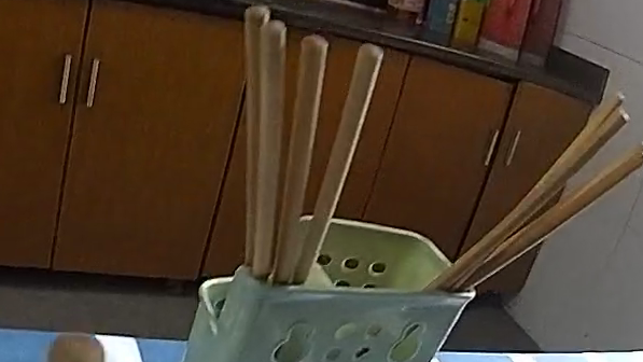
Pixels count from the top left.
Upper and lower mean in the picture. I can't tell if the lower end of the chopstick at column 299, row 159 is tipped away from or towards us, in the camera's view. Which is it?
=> Away from us.
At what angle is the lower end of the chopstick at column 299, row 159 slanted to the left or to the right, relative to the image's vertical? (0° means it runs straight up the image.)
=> To the left by 9°.
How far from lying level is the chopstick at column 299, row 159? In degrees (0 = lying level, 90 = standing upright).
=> 60°.
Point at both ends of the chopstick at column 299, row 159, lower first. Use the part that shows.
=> column 277, row 283 and column 315, row 34
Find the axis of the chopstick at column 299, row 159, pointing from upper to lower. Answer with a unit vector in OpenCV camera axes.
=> [-0.14, 0.67, 0.73]
